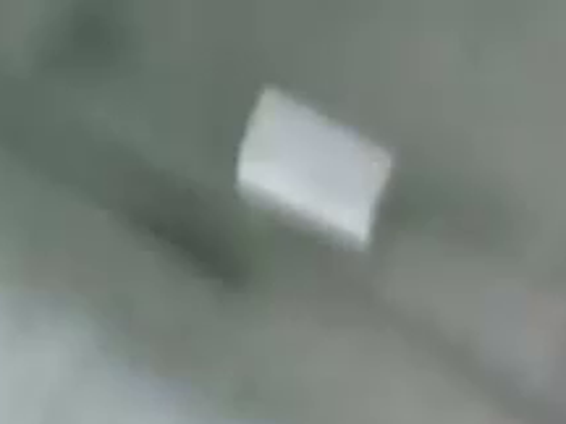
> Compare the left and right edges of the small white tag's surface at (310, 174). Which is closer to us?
the right edge
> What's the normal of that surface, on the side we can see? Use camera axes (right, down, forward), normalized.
x=-0.40, y=0.15, z=-0.91
